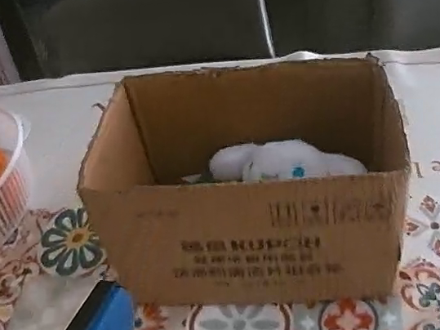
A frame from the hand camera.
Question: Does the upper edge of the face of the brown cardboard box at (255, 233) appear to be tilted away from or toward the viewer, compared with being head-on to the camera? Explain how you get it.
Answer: Normal (right, down, forward): [-0.11, 0.68, -0.72]
Result: toward

